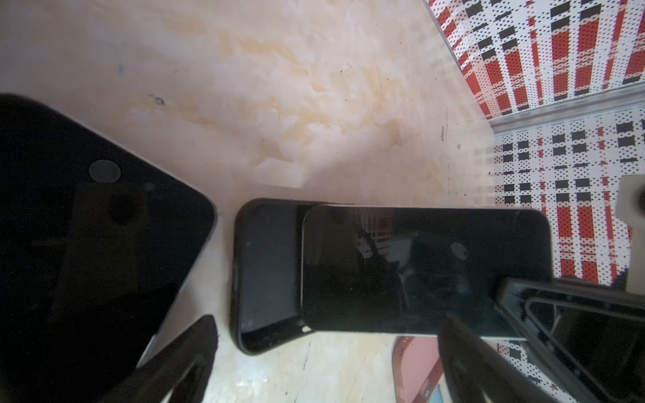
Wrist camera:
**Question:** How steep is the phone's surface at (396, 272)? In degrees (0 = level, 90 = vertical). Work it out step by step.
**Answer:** Normal (right, down, forward): (-0.09, -0.03, -1.00)
Up: (0.68, -0.04, -0.73)
Result: 48°.

